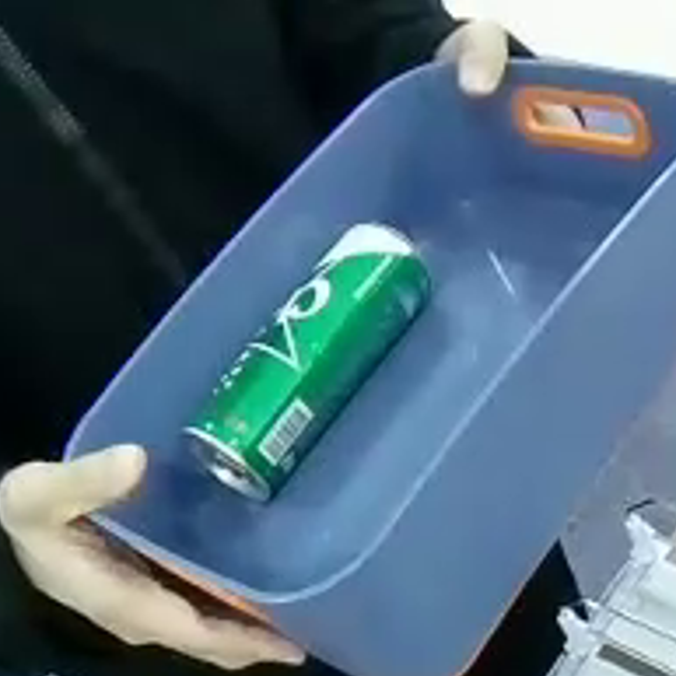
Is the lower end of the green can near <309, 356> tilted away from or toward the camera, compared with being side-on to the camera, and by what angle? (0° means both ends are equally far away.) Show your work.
Ends: lower <213, 476>; upper <410, 240>
Axis, upper to lower (right, down, forward): [-0.61, 0.73, -0.33]
Result: 18° toward the camera

